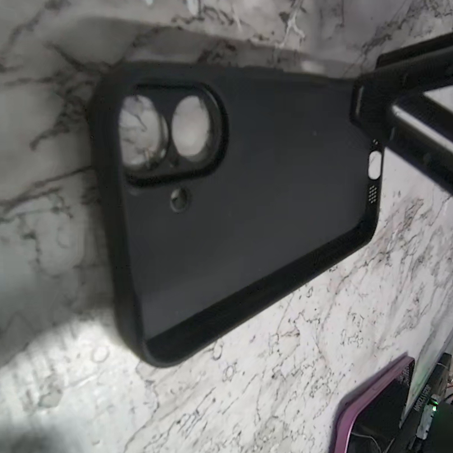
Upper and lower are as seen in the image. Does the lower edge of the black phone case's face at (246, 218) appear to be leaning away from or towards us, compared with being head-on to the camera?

Away.

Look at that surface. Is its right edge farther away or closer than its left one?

Farther away.

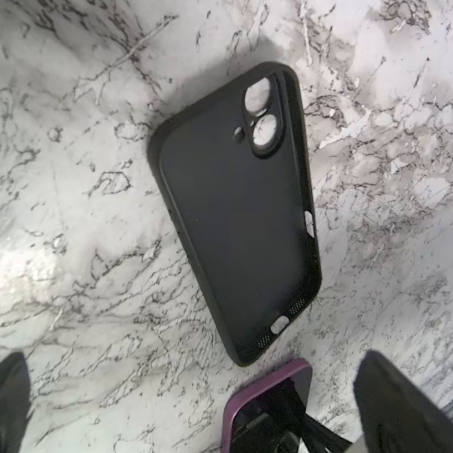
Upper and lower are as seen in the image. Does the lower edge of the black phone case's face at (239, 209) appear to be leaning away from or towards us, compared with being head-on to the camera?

Away.

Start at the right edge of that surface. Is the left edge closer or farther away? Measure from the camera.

Closer.

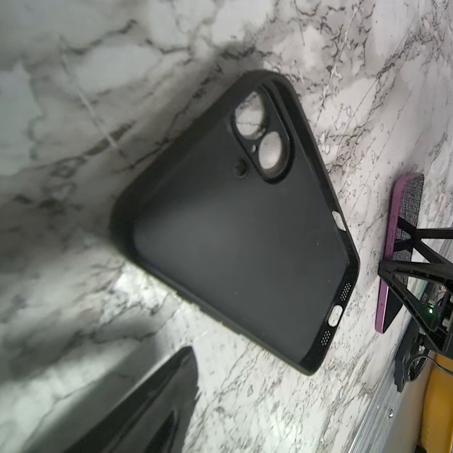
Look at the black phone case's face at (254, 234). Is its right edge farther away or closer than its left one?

Farther away.

